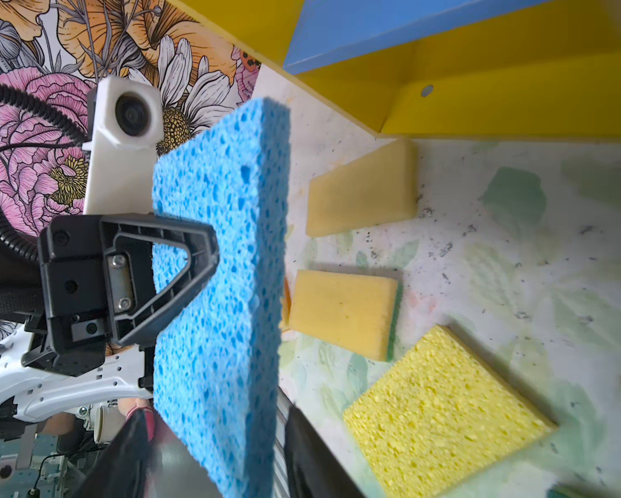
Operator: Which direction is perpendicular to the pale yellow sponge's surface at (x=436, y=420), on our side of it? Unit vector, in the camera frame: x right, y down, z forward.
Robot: [-0.69, -0.21, -0.70]
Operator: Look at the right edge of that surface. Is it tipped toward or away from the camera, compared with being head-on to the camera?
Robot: Toward
